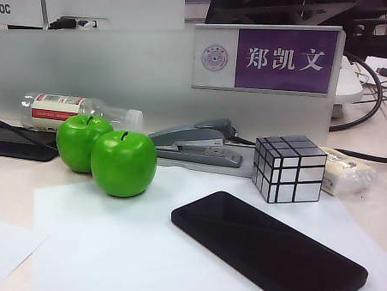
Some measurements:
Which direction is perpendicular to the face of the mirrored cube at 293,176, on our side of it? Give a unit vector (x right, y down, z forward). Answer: [0.16, 0.38, -0.91]
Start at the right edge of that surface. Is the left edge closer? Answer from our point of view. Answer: yes
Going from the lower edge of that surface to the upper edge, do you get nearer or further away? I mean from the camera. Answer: nearer
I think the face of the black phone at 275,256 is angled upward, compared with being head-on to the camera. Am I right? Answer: yes
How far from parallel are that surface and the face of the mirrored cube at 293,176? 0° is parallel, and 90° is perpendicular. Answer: 88°
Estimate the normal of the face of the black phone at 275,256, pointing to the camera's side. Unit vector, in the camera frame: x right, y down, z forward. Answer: [0.02, -0.91, -0.41]
